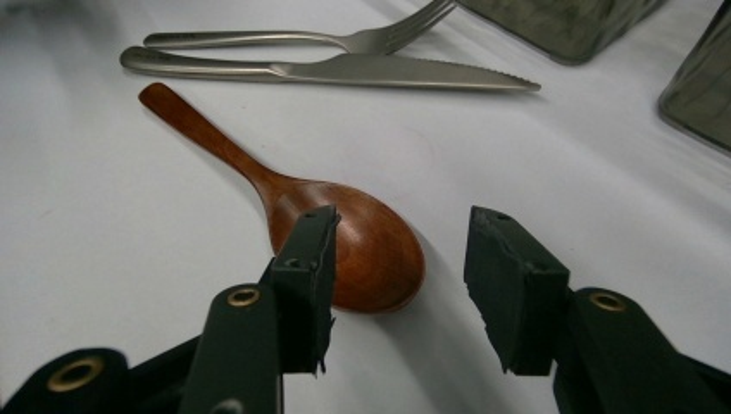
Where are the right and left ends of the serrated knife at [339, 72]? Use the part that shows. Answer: [540, 78] and [122, 67]
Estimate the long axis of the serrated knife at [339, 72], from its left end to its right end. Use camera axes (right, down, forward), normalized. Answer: [0.96, 0.12, -0.27]
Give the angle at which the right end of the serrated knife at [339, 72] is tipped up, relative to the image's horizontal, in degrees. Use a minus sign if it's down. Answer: -2
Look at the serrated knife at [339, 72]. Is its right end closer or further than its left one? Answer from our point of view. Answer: Closer.
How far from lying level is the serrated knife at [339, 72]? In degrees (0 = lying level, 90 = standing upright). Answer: 1°.
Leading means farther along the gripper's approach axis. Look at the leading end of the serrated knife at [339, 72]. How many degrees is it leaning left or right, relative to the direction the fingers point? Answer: Left by 73°.
